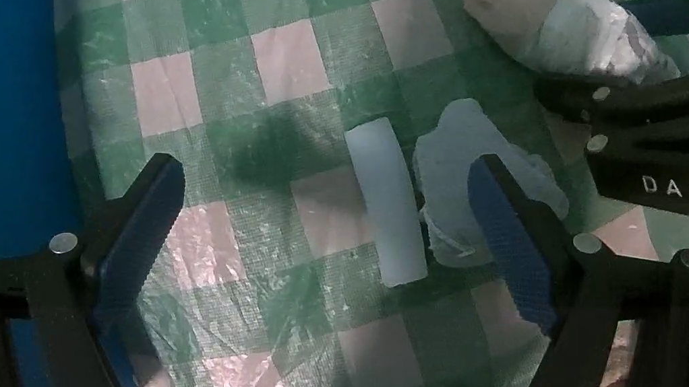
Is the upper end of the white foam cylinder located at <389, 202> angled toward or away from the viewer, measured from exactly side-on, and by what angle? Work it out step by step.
Ends: upper <369, 121>; lower <408, 283>
Axis, lower to upper (right, down, forward): [-0.22, -0.98, 0.00]
Result: Toward the viewer by 3 degrees.
